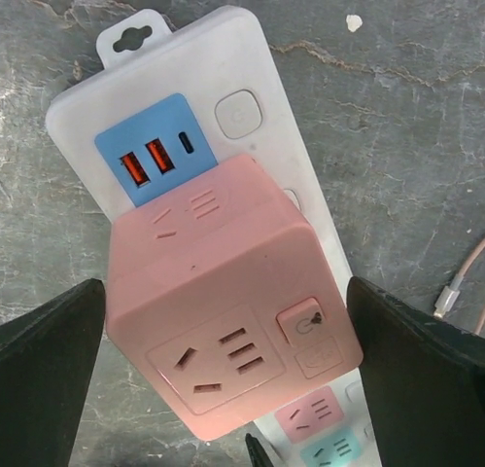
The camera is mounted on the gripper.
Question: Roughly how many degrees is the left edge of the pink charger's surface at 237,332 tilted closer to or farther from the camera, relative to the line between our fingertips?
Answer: closer to the camera by 9°

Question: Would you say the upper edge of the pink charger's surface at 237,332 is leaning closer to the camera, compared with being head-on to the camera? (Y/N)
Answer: Y

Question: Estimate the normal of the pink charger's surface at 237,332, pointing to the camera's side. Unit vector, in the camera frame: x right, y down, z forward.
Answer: [0.18, 0.39, -0.90]

